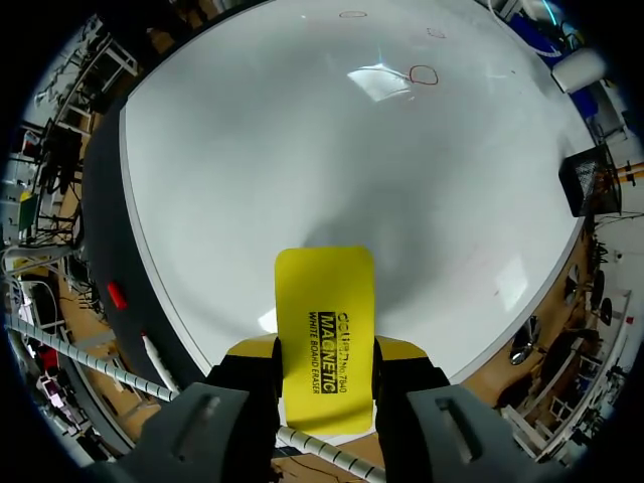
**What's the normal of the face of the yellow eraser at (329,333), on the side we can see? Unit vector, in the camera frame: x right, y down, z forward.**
(0.00, -0.26, -0.97)

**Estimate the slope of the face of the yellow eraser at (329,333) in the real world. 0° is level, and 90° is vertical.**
14°.

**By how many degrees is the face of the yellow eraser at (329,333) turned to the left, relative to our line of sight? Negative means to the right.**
-2

